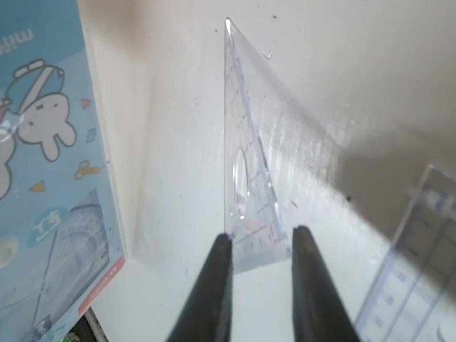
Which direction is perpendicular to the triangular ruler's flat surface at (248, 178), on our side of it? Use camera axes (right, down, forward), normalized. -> [-0.70, 0.37, -0.61]
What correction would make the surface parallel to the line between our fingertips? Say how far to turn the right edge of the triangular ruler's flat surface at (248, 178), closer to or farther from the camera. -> Turn it farther from the camera by 40°.
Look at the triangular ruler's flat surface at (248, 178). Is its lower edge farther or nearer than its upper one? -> Farther.
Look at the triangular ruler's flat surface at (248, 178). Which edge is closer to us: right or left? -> The right edge.
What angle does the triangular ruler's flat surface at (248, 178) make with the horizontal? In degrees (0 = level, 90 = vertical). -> 1°.
